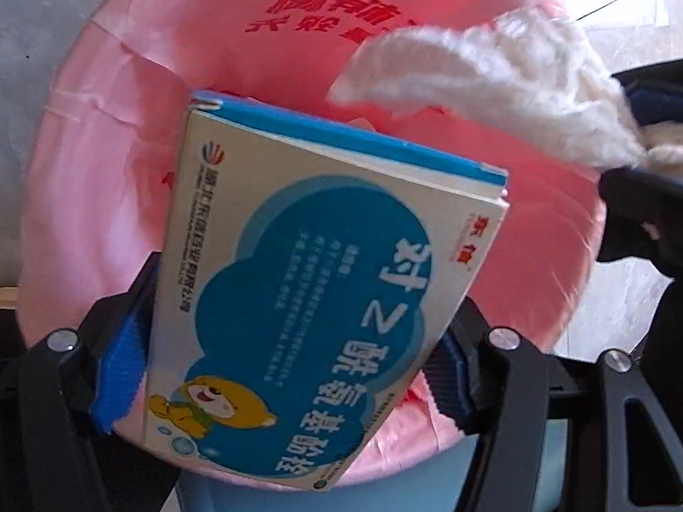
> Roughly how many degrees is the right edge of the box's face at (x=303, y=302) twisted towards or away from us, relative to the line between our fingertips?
8 deg towards
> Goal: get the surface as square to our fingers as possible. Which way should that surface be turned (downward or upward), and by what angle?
Turn it 1 deg up
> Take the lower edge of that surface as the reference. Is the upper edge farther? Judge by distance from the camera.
No
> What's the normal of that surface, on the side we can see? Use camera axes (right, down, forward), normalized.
[0.00, 0.50, -0.87]
